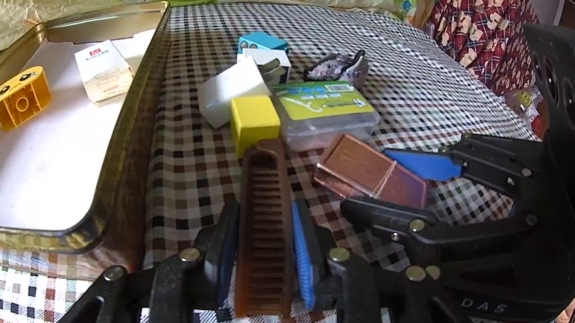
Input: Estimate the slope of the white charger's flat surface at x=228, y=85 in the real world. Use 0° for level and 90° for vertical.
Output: 33 degrees
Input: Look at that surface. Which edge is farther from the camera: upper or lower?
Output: upper
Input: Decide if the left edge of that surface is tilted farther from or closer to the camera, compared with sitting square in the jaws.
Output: farther
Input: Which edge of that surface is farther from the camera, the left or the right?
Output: left
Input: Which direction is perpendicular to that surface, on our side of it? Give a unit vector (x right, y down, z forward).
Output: x=-0.34, y=-0.48, z=-0.81
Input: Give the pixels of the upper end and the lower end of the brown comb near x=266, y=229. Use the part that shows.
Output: x=266, y=138 and x=266, y=318
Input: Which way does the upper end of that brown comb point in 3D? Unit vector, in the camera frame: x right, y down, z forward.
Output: x=-0.05, y=-0.80, z=0.60
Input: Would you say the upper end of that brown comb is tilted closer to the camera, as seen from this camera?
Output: no
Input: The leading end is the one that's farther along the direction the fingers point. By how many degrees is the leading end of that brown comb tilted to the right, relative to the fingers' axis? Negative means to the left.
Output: 1
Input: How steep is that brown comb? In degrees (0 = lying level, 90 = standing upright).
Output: 4 degrees
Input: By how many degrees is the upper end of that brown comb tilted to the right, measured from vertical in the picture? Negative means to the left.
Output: 0
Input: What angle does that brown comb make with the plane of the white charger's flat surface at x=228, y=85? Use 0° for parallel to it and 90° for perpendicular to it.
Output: 5 degrees
